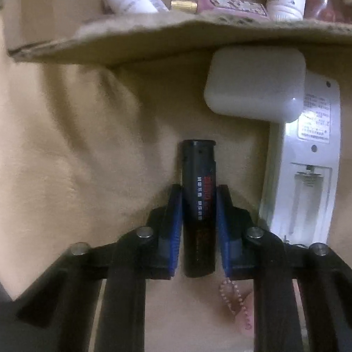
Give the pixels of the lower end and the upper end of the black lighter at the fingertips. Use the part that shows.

column 198, row 277 and column 200, row 140

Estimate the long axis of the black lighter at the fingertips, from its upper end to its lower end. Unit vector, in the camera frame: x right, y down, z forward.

(-0.02, 1.00, 0.01)

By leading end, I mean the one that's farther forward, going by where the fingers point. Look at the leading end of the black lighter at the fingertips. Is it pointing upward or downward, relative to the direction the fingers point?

Up

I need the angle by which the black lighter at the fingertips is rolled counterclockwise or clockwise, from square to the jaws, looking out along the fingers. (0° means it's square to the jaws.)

CW by 1 degree

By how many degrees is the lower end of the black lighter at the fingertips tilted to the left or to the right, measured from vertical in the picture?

Left by 1 degree

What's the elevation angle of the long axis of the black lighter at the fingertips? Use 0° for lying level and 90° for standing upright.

7 degrees

